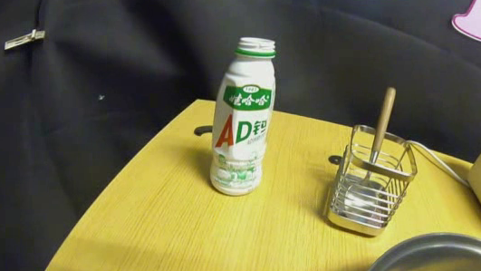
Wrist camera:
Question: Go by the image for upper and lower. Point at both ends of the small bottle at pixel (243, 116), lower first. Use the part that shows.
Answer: (233, 195) and (258, 38)

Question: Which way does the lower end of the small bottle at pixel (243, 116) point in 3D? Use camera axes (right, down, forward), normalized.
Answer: x=-0.10, y=0.94, z=0.32

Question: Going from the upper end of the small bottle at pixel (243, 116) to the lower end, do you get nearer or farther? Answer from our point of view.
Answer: Farther.

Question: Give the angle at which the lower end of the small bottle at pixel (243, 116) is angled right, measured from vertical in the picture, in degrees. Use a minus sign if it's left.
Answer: -9

